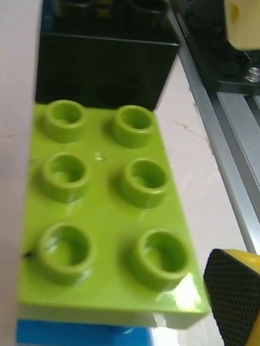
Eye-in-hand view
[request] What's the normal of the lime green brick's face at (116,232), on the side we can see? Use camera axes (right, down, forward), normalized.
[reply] x=0.26, y=-0.57, z=-0.78
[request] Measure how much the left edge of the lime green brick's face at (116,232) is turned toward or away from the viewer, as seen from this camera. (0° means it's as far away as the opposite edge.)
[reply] 15 deg toward
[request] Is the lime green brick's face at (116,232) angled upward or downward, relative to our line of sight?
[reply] up
